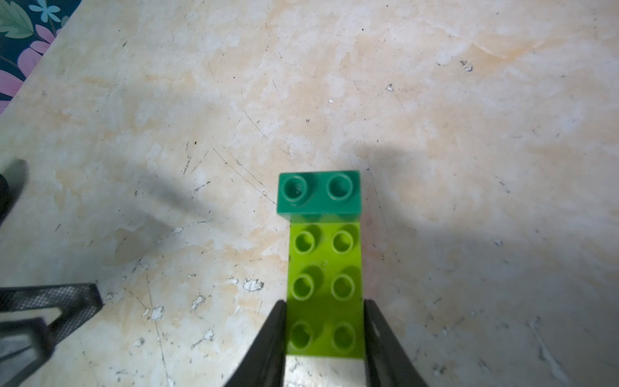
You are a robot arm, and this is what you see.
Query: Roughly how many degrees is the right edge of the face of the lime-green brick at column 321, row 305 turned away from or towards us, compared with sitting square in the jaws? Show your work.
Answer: Normal (right, down, forward): (-0.17, -0.23, -0.96)
Line between the fingertips: (1.00, 0.01, -0.05)
Result: 7 deg towards us.
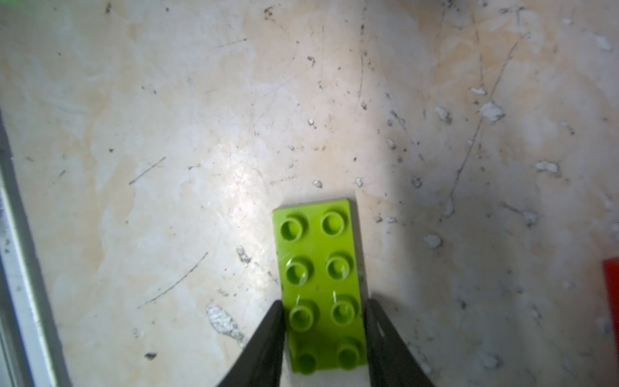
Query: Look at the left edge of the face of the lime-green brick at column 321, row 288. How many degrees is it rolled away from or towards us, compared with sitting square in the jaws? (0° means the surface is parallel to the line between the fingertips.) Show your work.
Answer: Normal (right, down, forward): (-0.07, 0.02, -1.00)
Line between the fingertips: (1.00, 0.01, -0.05)
Result: 1 deg away from us.
